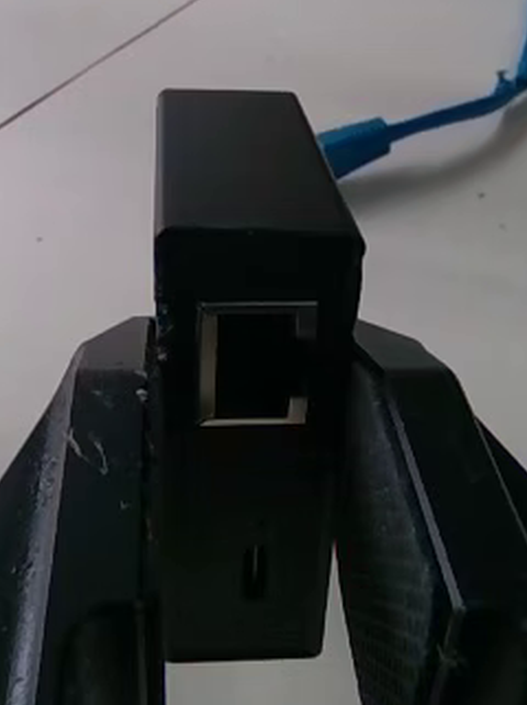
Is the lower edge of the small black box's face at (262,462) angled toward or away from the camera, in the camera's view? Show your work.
Normal (right, down, forward): (0.13, 0.40, -0.91)
Result: away from the camera
